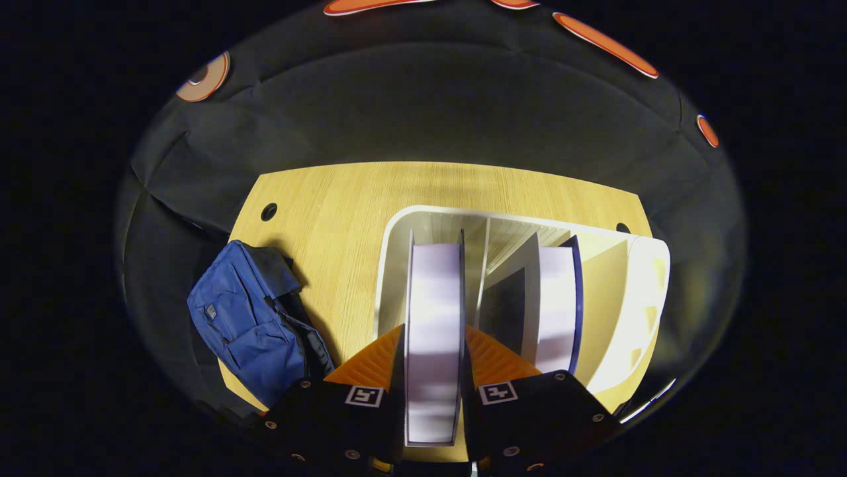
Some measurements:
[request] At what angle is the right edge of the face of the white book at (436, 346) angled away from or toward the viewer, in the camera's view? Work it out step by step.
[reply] Normal (right, down, forward): x=-0.08, y=-0.49, z=-0.87
Result: 1° toward
